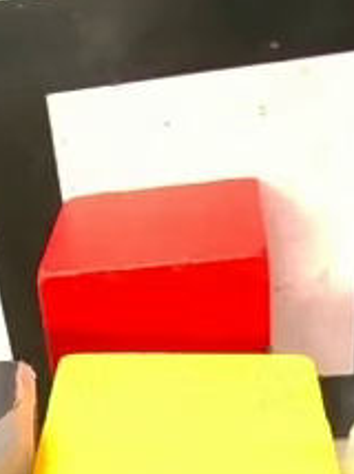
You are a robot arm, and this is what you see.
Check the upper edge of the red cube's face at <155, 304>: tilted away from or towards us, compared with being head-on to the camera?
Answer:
towards
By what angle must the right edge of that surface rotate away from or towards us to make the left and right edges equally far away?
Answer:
turn it 3° away from us
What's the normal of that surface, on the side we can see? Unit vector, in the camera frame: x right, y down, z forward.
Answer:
(-0.03, 0.34, -0.94)
